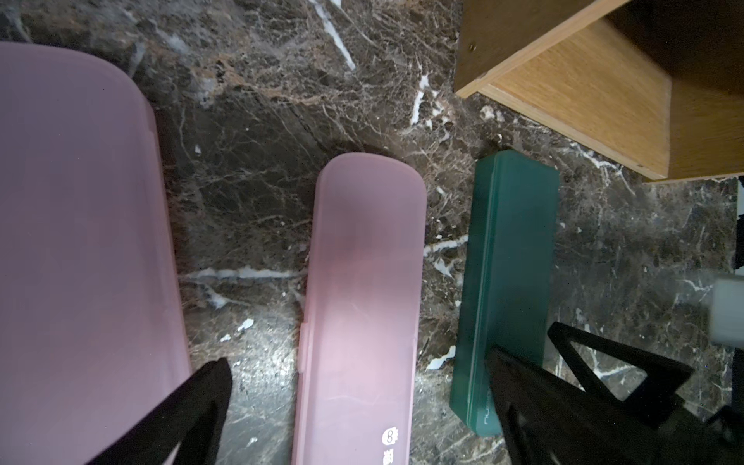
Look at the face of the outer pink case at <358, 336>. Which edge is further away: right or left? Right
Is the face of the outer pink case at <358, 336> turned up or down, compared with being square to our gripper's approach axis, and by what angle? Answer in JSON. {"direction": "up", "degrees": 29}
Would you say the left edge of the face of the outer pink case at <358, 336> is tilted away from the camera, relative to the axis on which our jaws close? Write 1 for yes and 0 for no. 0
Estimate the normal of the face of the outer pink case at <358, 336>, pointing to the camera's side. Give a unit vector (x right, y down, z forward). [0.38, -0.01, -0.93]
